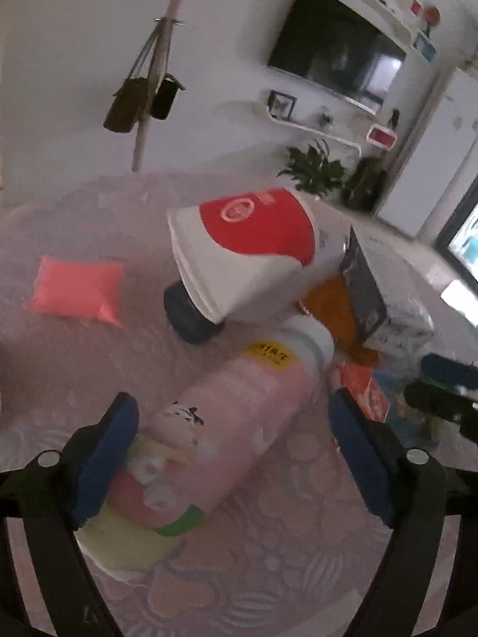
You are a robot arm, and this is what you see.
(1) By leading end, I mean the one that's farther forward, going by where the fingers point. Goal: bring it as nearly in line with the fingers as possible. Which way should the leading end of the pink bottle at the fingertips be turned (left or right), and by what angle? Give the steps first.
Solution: Ends: right column 322, row 324; left column 125, row 522
Axis, left to right (right, down, forward): (0.59, -0.42, 0.69)
Fingers: (-0.02, -0.27, 0.96)
Result: Turn it 38° left
